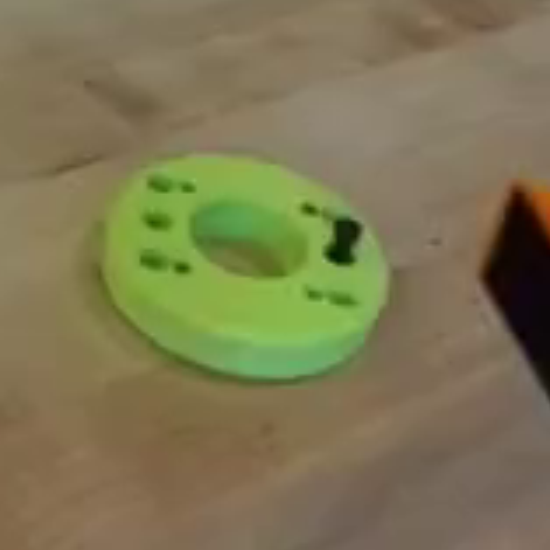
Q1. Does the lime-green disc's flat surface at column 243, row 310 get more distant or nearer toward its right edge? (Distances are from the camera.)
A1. more distant

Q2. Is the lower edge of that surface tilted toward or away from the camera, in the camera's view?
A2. toward

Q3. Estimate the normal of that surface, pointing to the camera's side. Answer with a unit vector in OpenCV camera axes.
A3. x=0.25, y=-0.72, z=-0.65

